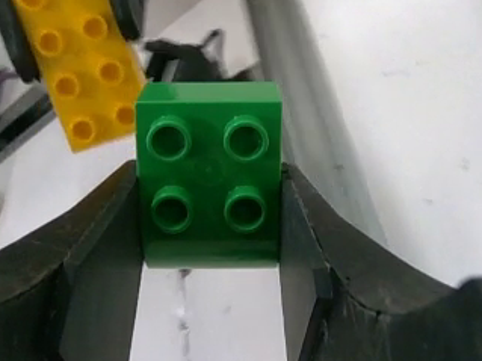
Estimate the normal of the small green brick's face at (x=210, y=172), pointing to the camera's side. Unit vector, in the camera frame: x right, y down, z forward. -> [-0.01, 0.37, -0.93]
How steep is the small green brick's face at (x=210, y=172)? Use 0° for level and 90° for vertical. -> 63 degrees
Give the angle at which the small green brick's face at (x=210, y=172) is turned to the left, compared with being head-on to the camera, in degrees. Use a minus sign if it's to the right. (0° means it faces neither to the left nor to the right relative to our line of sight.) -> 4
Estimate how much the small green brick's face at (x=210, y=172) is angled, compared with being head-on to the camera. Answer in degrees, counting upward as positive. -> -21
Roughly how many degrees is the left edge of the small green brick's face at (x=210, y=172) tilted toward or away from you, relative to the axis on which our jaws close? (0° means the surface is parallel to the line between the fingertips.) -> away from me by 1 degree
